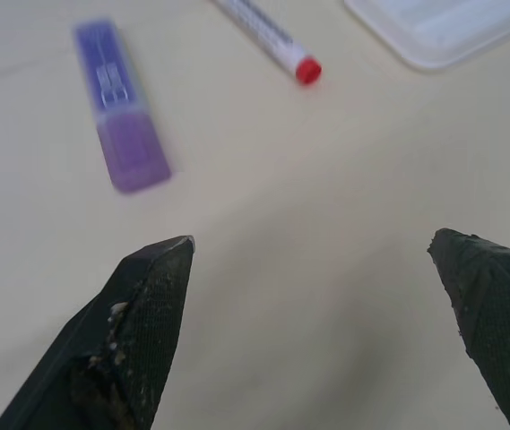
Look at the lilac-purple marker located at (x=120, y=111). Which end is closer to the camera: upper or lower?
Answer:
The lower end
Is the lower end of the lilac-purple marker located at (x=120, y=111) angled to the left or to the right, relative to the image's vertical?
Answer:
To the right
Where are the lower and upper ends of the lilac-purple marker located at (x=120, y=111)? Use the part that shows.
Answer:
(x=144, y=188) and (x=92, y=20)
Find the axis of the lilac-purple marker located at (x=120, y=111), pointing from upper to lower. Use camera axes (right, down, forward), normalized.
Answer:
x=0.37, y=0.84, z=-0.40
